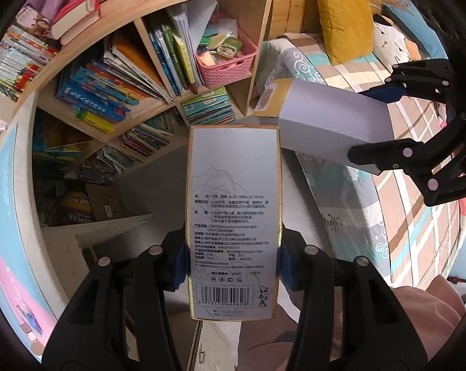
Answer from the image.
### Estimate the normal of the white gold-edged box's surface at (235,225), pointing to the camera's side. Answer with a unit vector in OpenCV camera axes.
x=-0.01, y=-0.09, z=-1.00

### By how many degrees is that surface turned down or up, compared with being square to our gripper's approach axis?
Up by 24 degrees.

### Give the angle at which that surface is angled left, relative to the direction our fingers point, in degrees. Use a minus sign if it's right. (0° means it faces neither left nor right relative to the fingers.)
1

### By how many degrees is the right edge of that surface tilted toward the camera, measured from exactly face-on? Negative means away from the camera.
0

